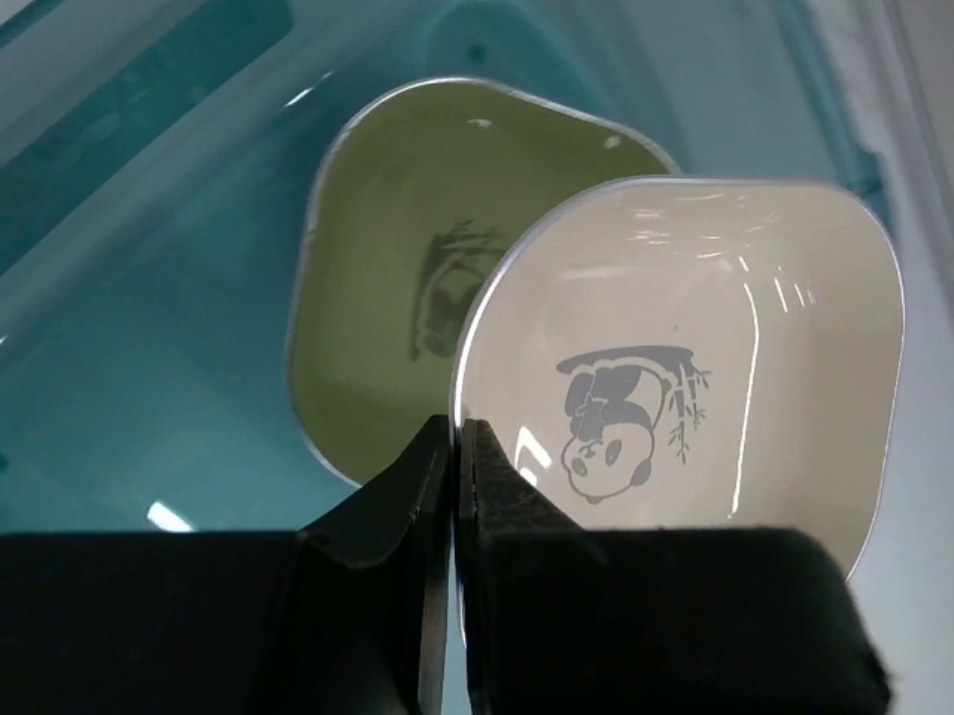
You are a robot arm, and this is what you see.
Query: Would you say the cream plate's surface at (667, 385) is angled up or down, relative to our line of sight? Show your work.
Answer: Normal (right, down, forward): x=0.24, y=0.21, z=-0.95
Result: down
